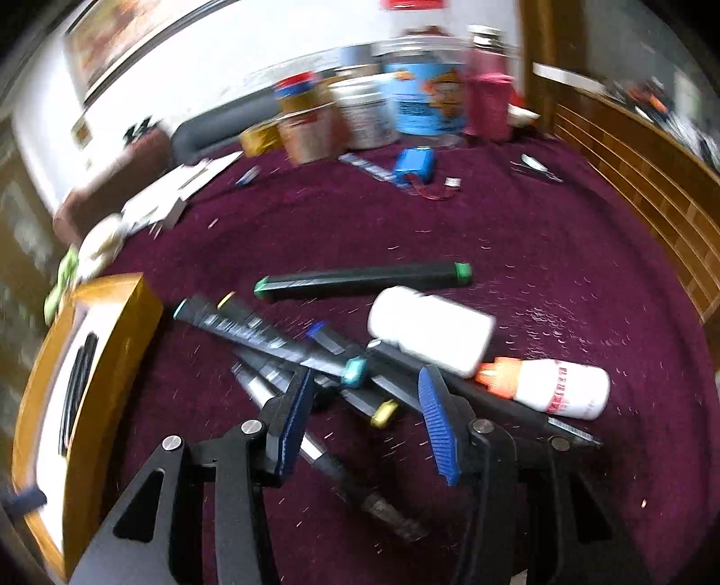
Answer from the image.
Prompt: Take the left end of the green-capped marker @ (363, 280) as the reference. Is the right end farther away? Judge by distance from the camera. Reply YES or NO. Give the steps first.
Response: Ends: right (473, 272); left (253, 291)
Axis, left to right (right, down, forward): x=0.98, y=-0.08, z=-0.17
Result: NO

